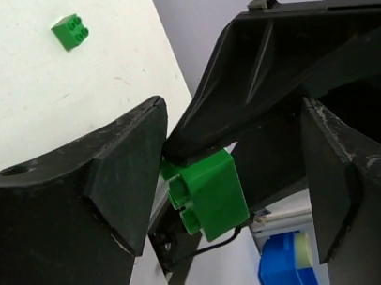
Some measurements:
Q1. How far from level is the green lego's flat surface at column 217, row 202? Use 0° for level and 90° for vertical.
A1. 58 deg.

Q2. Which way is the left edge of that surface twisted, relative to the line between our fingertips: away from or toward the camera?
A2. Toward the camera.

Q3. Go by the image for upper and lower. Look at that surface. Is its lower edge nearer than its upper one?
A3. No.

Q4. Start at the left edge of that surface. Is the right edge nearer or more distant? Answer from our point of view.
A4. More distant.

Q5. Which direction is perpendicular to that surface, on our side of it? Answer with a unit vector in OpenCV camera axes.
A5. x=0.34, y=0.45, z=-0.83

